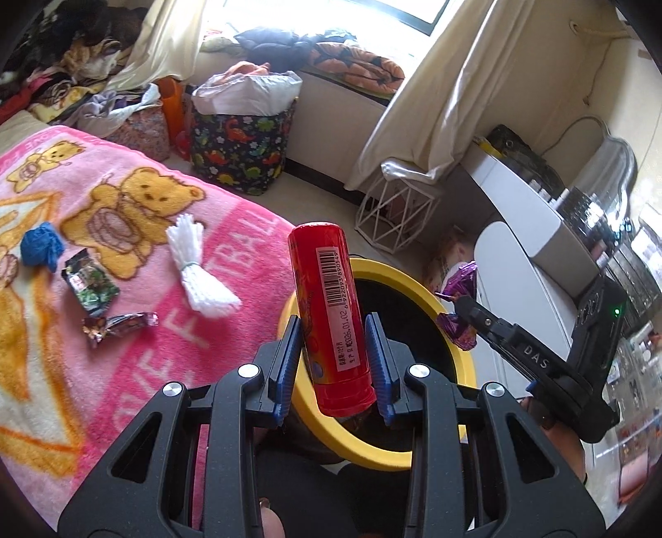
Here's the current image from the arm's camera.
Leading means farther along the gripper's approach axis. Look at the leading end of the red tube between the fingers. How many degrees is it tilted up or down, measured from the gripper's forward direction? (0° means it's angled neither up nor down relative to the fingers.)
67° up
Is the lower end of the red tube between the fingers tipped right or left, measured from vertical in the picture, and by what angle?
11° right
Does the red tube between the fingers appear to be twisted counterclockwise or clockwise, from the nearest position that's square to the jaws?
counterclockwise
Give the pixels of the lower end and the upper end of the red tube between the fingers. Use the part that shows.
x=350, y=417 and x=311, y=222
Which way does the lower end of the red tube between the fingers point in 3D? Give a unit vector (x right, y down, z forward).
x=0.20, y=0.98, z=-0.11
